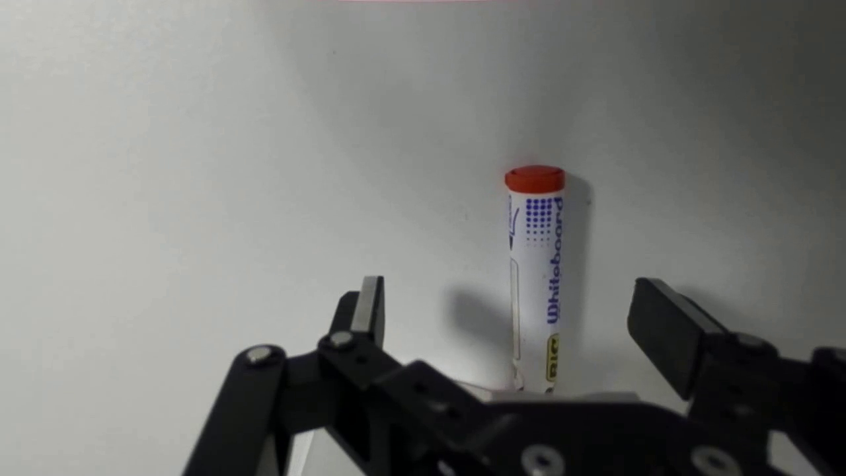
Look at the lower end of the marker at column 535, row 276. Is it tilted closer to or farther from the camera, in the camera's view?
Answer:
Farther
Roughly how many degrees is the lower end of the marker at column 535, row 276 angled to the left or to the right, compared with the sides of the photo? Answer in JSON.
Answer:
{"direction": "right", "degrees": 1}
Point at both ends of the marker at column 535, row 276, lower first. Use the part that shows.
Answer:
column 536, row 392 and column 534, row 165
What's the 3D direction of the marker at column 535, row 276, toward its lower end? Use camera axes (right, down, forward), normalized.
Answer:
x=0.10, y=0.92, z=0.38
